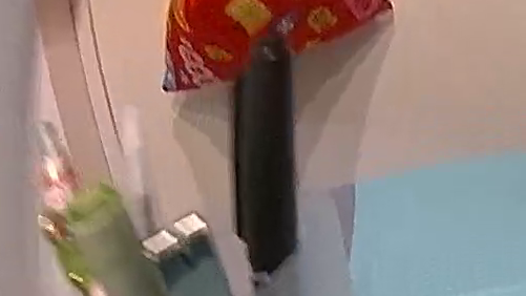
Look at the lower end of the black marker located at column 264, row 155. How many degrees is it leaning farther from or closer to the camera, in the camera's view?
farther by 4 degrees
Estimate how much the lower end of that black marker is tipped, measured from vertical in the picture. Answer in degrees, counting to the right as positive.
0
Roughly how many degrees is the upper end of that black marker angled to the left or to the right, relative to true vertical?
right by 13 degrees
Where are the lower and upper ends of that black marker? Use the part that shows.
column 268, row 275 and column 270, row 35
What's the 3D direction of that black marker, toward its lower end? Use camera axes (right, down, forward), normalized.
x=0.08, y=1.00, z=0.05
